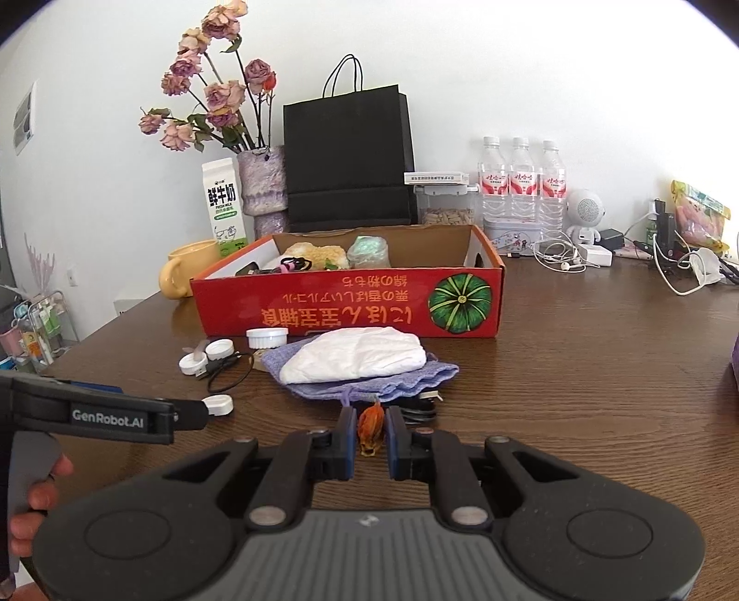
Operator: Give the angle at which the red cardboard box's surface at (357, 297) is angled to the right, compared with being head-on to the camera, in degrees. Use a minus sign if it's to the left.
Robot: -12
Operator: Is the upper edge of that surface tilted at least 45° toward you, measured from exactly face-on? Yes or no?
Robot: no
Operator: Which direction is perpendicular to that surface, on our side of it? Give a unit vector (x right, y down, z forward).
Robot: (-0.16, 0.42, -0.89)
